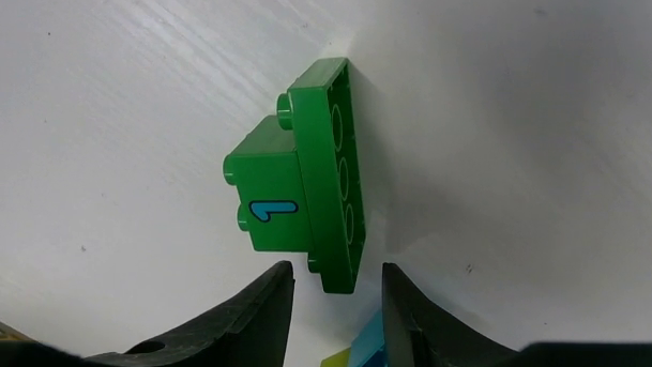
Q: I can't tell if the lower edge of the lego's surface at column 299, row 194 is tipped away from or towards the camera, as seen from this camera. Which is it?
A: away
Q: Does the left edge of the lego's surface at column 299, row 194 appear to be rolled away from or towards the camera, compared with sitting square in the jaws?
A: away
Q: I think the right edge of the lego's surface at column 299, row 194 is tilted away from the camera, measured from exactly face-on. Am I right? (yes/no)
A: no
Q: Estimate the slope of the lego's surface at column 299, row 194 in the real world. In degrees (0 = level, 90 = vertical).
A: 3°
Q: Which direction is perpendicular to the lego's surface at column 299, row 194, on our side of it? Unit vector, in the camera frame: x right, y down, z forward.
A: (-0.25, 0.46, -0.85)
